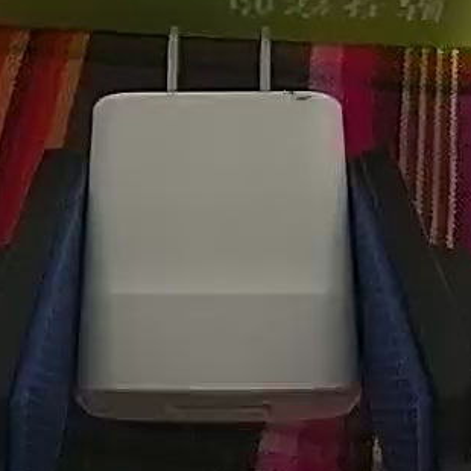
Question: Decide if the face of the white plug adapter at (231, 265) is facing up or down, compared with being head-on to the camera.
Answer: Up

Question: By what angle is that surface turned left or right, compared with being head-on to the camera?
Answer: Right by 1°

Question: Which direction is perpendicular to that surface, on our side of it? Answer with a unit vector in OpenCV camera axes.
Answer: (0.03, -0.30, -0.95)

